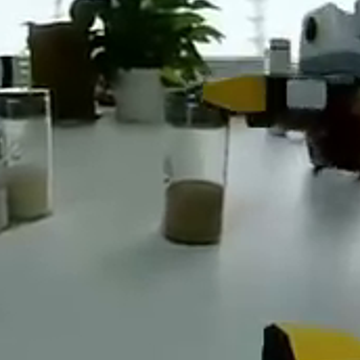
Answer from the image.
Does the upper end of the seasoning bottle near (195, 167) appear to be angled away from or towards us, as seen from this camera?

Towards us.

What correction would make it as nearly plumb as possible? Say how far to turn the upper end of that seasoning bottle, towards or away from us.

Turn it away from us by 1 degree.

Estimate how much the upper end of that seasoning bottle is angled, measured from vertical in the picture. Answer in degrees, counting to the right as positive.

1

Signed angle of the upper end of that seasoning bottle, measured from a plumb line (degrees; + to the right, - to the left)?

-2

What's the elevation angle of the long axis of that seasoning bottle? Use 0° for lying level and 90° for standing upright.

87 degrees.

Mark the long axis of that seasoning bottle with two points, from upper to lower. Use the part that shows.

(194, 90) and (192, 244)

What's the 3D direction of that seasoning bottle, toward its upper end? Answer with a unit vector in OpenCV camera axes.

x=0.01, y=-0.96, z=-0.28

